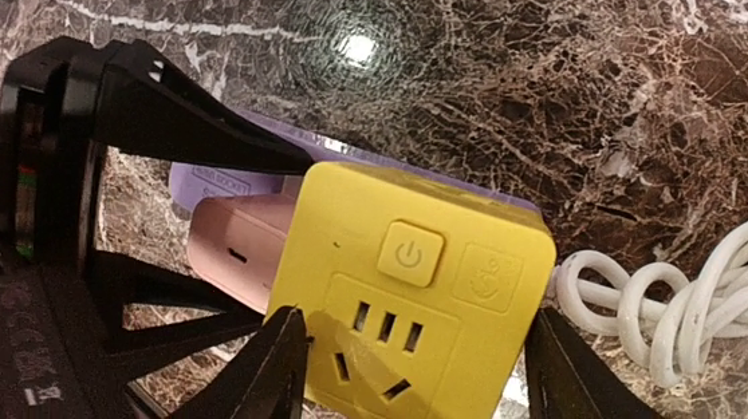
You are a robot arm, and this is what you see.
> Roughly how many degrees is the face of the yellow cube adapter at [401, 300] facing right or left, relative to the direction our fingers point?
Left by 16 degrees.
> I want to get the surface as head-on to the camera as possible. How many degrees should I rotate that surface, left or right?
Turn it right by 15 degrees.
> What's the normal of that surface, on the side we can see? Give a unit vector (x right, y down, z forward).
x=-0.31, y=0.02, z=-0.95
